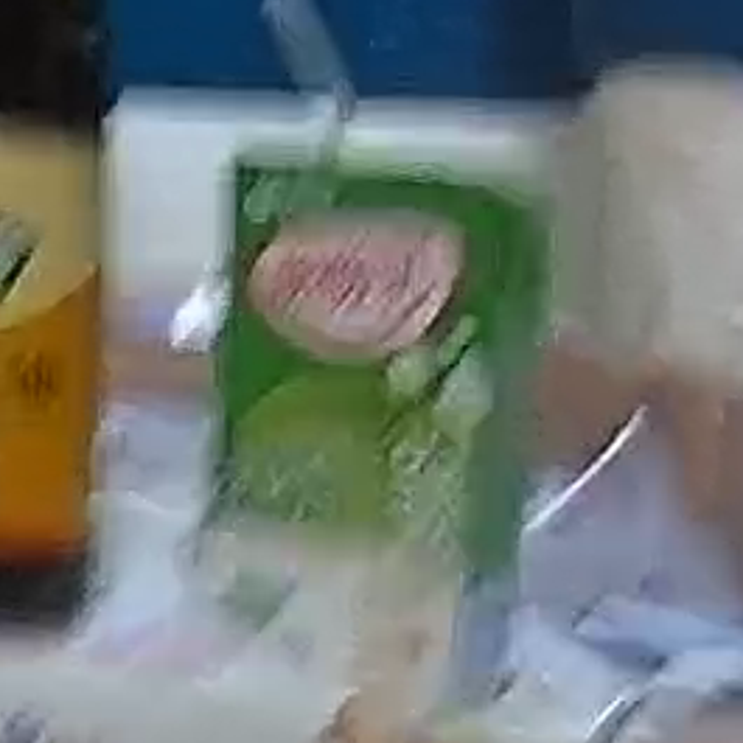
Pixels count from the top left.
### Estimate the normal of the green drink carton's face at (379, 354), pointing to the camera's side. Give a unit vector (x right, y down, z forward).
[-0.36, -0.08, -0.93]

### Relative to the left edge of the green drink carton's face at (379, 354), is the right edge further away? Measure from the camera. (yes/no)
No

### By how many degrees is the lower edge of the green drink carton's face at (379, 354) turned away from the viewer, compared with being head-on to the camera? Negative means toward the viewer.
-5

